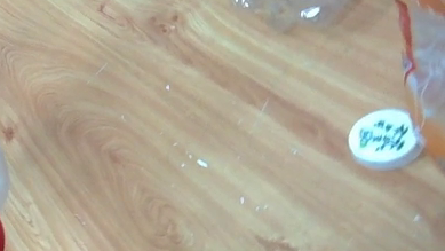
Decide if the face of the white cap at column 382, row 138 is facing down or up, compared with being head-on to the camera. Up
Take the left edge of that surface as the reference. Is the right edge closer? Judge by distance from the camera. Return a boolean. True
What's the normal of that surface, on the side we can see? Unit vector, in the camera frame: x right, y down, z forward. (-0.39, -0.36, -0.85)
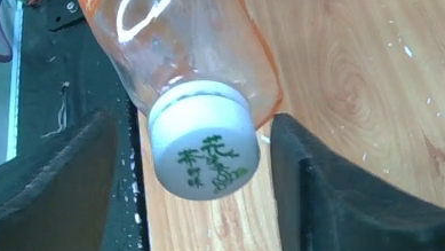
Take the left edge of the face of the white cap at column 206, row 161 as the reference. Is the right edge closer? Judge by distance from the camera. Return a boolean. False
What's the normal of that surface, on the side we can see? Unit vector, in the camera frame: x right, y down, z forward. (0.14, 0.58, -0.81)
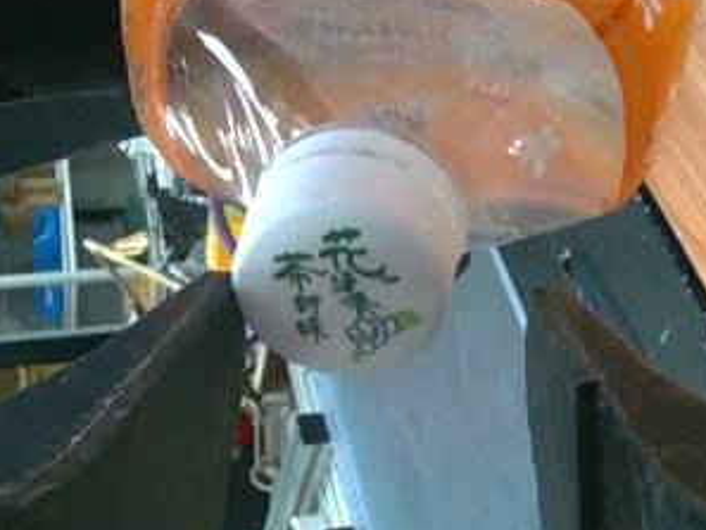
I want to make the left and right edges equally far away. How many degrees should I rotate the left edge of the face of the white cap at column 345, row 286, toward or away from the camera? Turn it 11 degrees toward the camera
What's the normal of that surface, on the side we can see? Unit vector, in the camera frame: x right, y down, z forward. (-0.16, 0.49, -0.86)
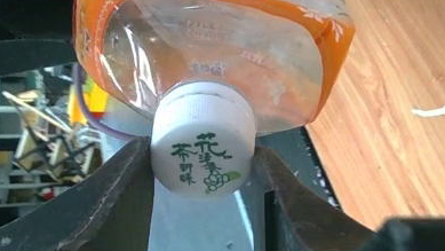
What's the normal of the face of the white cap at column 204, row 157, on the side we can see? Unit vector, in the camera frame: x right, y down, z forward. (0.04, 0.44, -0.90)
